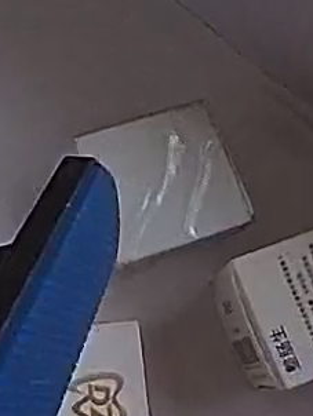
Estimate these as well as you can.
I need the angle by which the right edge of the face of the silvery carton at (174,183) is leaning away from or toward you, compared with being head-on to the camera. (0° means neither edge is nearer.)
Away by 4°
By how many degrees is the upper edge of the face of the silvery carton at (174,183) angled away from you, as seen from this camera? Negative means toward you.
12
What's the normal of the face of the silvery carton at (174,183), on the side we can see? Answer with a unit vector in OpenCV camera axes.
[0.05, -0.18, -0.98]
